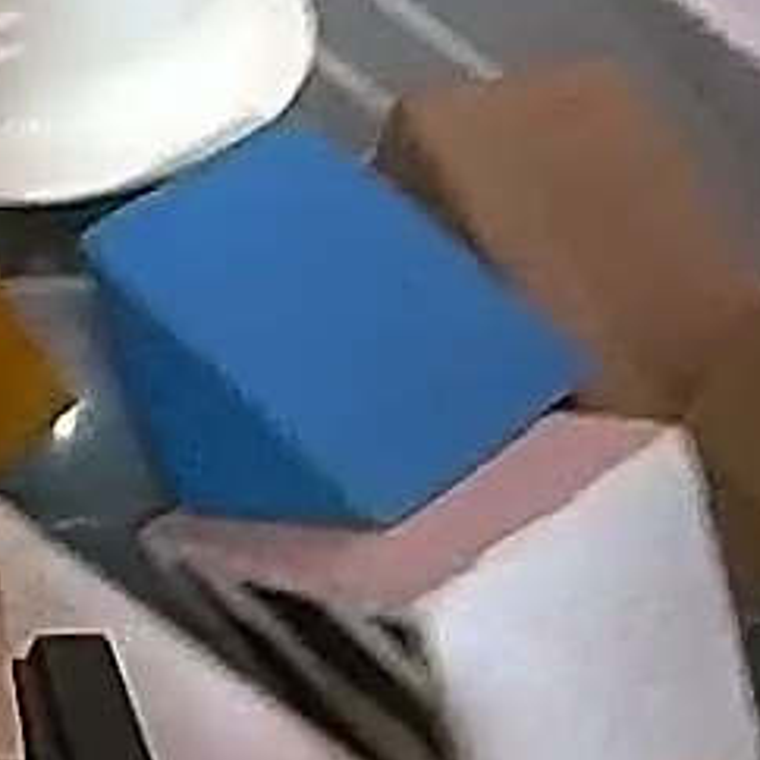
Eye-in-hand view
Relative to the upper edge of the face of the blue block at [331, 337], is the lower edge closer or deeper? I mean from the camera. Closer.
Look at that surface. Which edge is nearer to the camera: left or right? Left.
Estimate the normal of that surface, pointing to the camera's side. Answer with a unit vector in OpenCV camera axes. x=0.25, y=-0.64, z=-0.73
